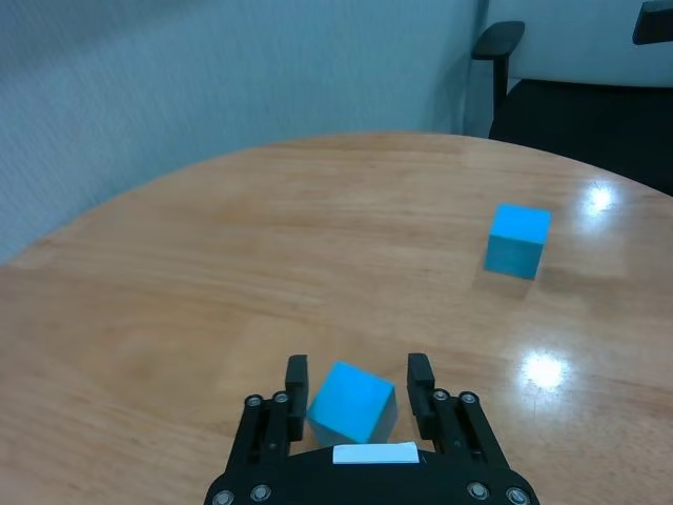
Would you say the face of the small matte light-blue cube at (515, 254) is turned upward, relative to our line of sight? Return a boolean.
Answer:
False
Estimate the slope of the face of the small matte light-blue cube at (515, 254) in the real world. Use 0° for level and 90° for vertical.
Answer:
89 degrees
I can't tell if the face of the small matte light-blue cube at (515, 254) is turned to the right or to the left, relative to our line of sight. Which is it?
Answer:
Left
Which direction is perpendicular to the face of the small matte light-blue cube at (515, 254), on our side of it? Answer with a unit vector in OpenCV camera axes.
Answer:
(-0.43, 0.68, -0.60)
